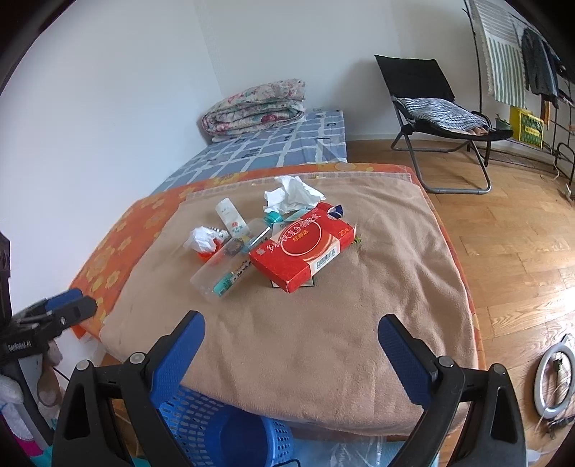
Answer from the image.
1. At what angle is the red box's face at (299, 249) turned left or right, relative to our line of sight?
4° left
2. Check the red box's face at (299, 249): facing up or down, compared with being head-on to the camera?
Up
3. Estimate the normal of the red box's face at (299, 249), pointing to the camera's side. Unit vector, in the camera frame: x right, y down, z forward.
x=-0.09, y=-0.75, z=-0.65
